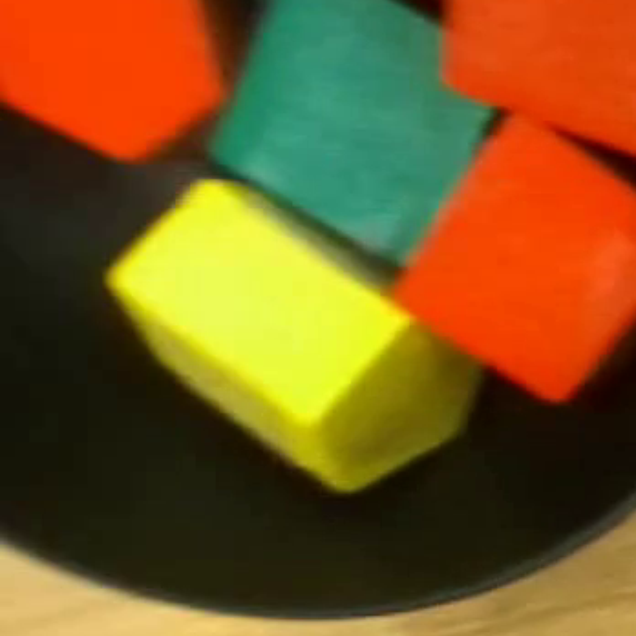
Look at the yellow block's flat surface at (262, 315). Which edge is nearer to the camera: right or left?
the right edge

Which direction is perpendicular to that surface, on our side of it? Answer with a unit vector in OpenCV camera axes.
[-0.41, -0.26, -0.87]

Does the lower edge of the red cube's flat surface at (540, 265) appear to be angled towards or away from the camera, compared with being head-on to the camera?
away from the camera

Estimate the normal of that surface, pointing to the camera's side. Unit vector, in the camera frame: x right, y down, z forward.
[-0.23, 0.24, -0.94]

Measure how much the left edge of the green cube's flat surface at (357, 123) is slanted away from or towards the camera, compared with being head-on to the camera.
away from the camera by 25°

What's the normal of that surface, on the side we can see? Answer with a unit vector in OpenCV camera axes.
[-0.45, 0.10, -0.89]

